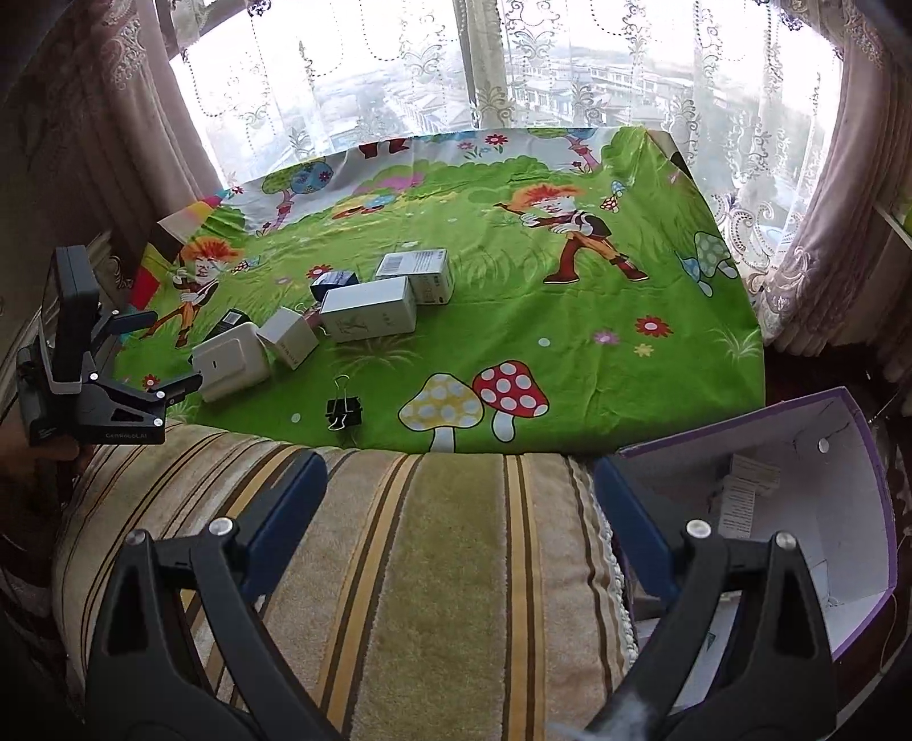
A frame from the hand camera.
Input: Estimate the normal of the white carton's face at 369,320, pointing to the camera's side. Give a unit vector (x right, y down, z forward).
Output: [0.03, 0.77, -0.64]
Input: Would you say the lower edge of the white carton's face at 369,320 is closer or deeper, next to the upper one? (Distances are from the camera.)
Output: Deeper
